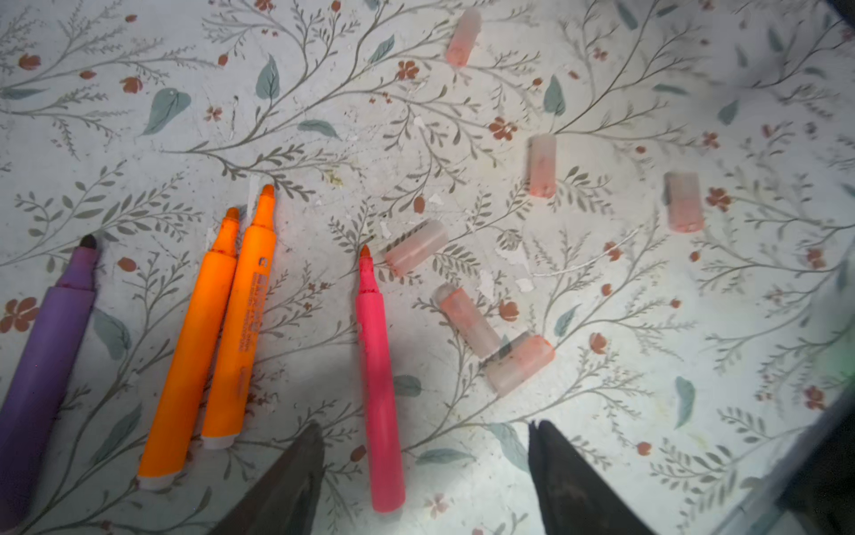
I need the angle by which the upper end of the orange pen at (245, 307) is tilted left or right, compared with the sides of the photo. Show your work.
Ends: upper (269, 184); lower (218, 449)
Result: 11° right
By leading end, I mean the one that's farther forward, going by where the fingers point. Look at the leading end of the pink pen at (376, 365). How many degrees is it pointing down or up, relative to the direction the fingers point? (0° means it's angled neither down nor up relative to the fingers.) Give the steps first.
Ends: upper (363, 245); lower (392, 512)
Axis, lower to upper (right, down, forward): x=-0.16, y=-0.96, z=0.22
Fingers: x=-0.01, y=-0.45, z=0.89
Result: 50° up
